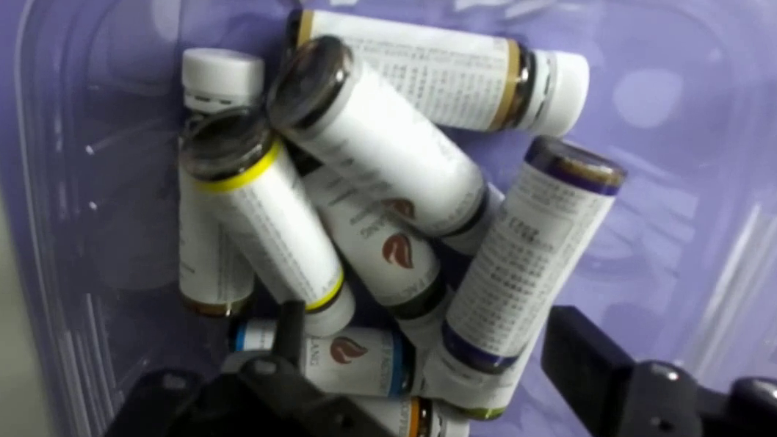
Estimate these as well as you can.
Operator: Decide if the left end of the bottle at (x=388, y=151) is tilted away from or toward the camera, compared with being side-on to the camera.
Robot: Toward the camera.
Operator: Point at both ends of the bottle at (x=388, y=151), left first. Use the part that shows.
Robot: (x=285, y=63) and (x=489, y=236)
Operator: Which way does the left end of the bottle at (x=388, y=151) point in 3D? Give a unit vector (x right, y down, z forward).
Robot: (-0.62, -0.46, -0.63)
